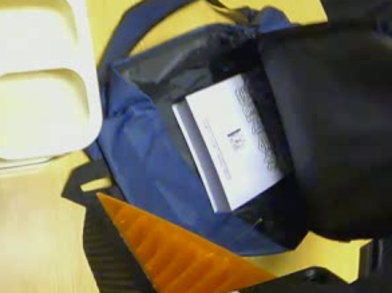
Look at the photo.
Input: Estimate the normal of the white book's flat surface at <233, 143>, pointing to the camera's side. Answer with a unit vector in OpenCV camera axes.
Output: [0.54, -0.11, -0.83]
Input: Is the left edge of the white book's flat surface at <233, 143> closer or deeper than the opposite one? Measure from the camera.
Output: Closer.
